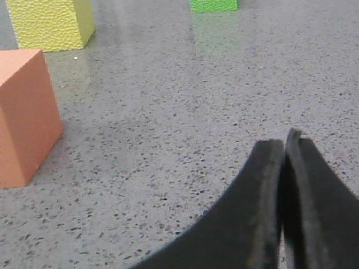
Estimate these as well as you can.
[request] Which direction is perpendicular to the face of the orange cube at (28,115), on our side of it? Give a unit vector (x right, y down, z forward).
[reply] (0.98, -0.05, -0.17)
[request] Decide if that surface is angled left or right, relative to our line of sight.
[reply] right
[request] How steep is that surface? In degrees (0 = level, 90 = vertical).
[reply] 89°
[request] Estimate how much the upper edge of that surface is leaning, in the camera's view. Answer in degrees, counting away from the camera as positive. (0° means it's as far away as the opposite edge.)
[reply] 5
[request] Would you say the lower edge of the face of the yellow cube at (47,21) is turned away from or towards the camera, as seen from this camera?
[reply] away
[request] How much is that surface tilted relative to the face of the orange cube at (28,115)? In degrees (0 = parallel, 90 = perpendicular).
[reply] 83°
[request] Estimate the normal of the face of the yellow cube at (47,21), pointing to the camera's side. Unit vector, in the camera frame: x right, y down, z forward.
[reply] (0.00, 0.53, -0.85)
